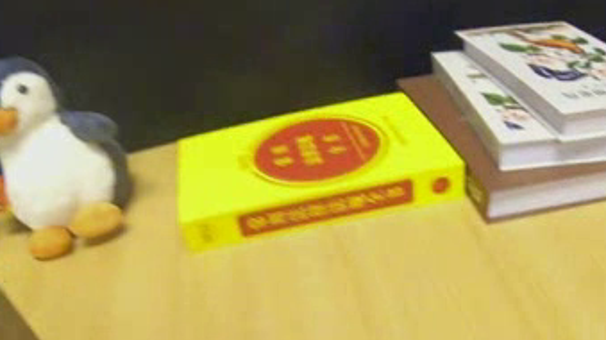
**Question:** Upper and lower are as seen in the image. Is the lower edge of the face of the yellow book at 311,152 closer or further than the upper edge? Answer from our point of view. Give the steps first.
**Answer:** Normal (right, down, forward): x=-0.16, y=-0.84, z=-0.53
Result: Closer.

